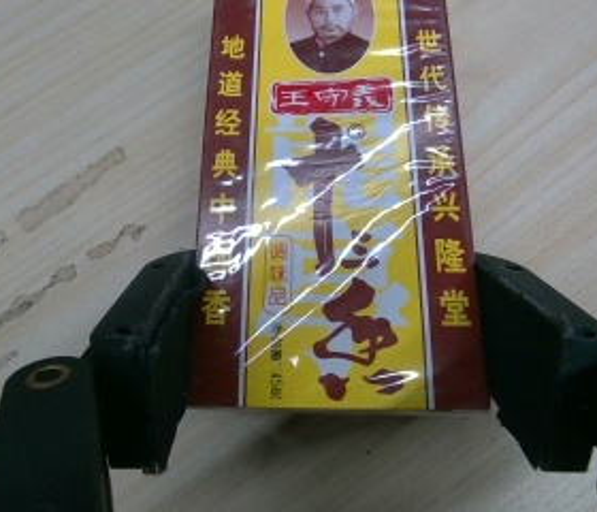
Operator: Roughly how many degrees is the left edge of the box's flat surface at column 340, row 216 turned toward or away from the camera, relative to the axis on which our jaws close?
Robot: 3° away from the camera
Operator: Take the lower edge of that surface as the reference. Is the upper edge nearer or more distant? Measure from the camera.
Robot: More distant
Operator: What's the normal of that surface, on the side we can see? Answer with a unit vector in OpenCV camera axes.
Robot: (-0.04, -0.27, -0.96)
